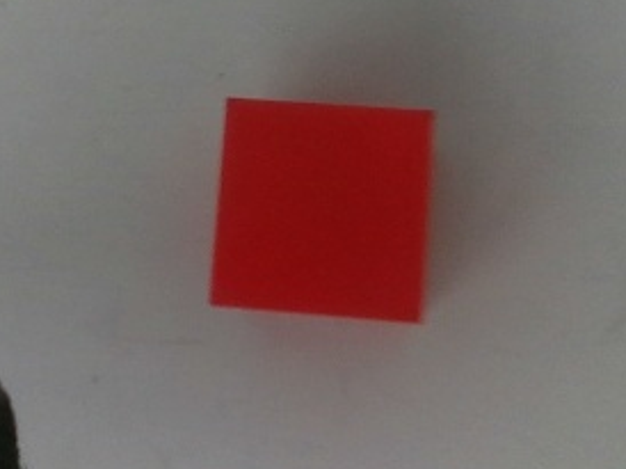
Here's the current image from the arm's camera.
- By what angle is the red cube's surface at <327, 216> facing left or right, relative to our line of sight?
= Left by 3°
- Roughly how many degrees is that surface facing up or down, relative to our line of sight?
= Up by 3°
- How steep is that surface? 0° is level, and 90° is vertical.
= 3°
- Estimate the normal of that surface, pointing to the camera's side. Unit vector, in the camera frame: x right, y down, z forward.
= x=-0.06, y=-0.03, z=-1.00
